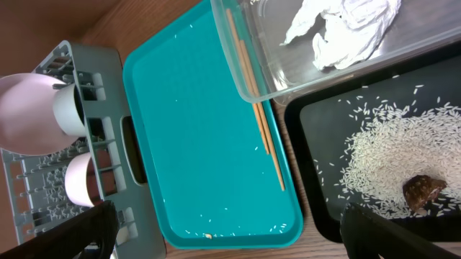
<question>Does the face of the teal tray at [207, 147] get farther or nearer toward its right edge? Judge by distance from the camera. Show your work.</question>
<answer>Normal (right, down, forward): [-0.51, 0.08, -0.86]
Result: Nearer</answer>
